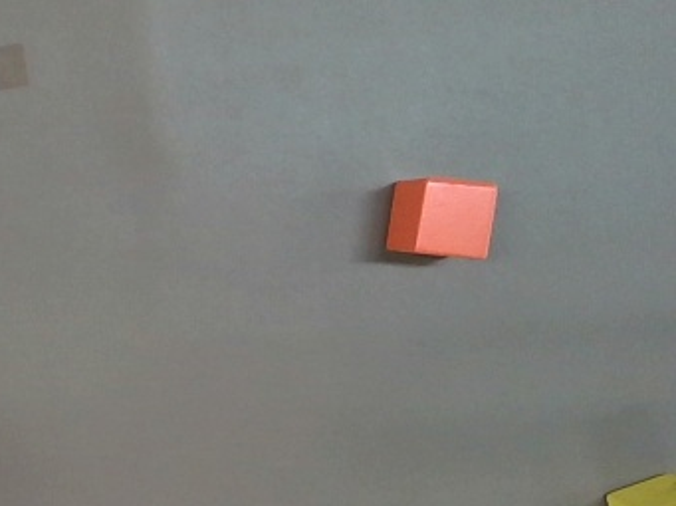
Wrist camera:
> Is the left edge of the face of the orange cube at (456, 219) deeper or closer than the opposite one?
closer
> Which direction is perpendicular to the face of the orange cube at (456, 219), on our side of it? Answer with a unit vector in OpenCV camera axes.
x=0.30, y=0.00, z=-0.95
